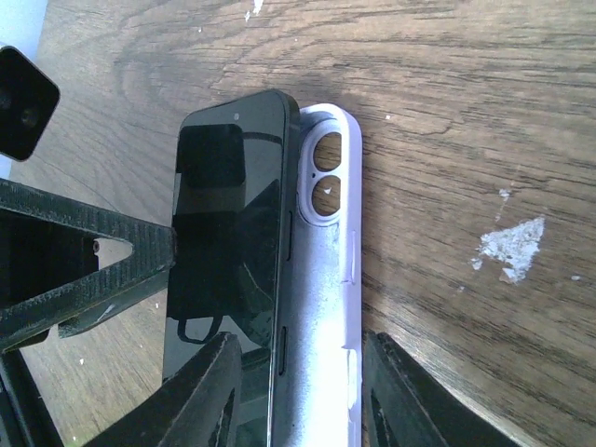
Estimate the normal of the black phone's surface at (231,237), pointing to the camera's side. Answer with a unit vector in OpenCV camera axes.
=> (-0.62, -0.06, -0.78)
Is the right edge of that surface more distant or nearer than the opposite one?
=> Nearer.
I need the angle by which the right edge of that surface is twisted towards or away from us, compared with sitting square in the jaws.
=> 38° towards us.
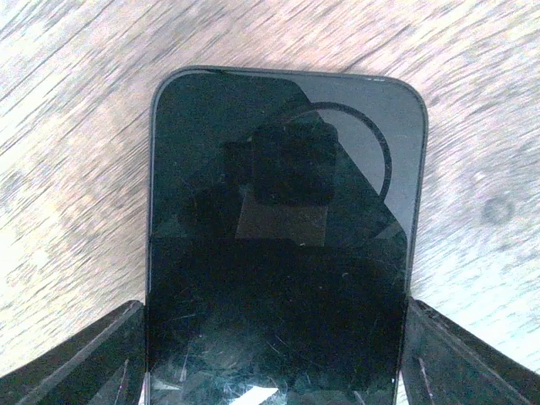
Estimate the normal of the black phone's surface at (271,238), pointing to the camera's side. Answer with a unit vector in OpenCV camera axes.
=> (-0.01, 0.09, -1.00)
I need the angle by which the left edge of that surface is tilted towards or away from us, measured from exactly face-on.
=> 0°.
